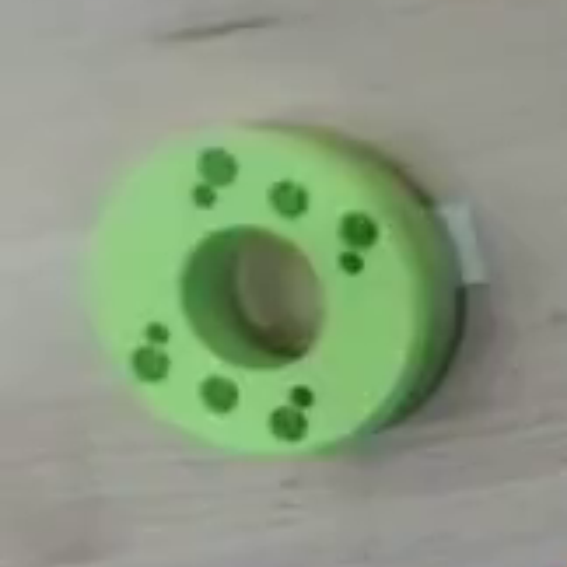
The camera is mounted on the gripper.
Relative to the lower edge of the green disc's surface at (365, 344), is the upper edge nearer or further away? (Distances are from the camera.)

nearer

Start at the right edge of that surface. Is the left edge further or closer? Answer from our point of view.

further

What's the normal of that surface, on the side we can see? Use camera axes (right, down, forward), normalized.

x=-0.53, y=0.11, z=-0.84

